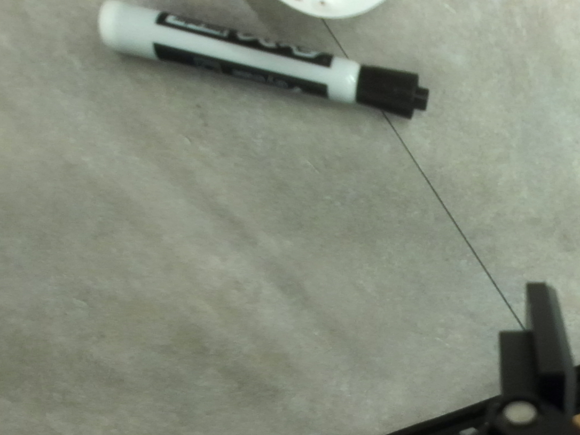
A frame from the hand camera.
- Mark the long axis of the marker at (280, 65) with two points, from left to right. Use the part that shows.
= (98, 21) and (427, 100)
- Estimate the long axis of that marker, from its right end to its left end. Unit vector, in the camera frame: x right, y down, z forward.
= x=-0.96, y=-0.18, z=0.21
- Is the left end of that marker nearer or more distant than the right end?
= More distant
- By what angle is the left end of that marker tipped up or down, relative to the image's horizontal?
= 14° up
